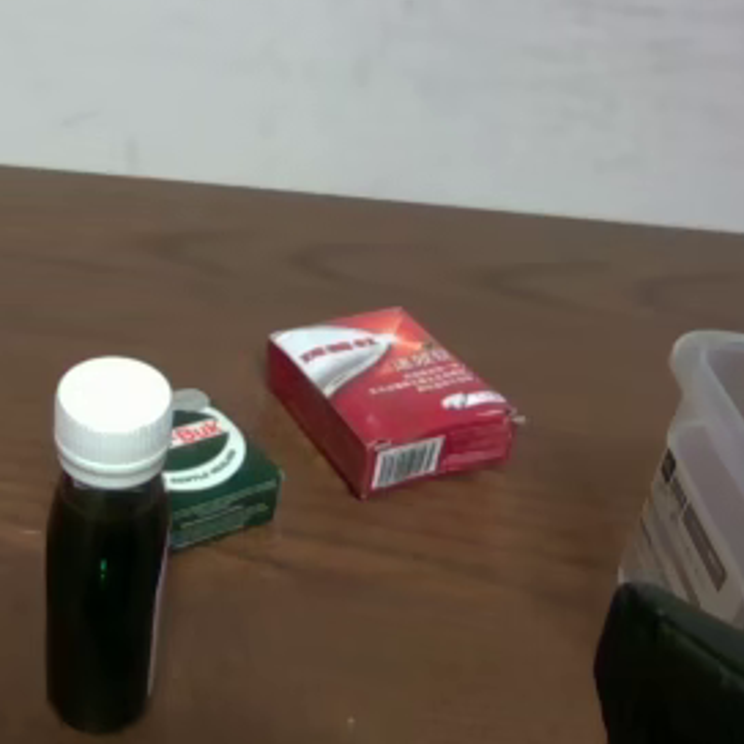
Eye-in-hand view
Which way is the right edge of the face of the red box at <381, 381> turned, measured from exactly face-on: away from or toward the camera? Away.
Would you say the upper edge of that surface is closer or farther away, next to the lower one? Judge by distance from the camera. Farther away.
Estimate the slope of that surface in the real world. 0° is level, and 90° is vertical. 7°.
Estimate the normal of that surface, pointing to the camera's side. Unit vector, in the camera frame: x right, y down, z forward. (0.11, -0.78, -0.62)
